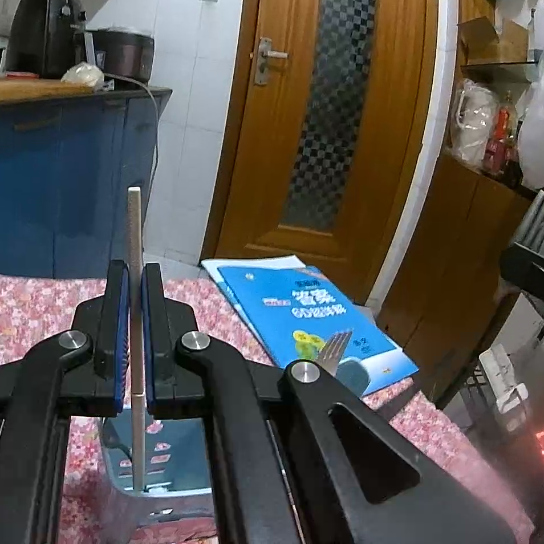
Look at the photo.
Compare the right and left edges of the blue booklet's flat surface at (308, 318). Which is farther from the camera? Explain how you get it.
Normal (right, down, forward): (0.32, -0.85, -0.42)
Result: Right
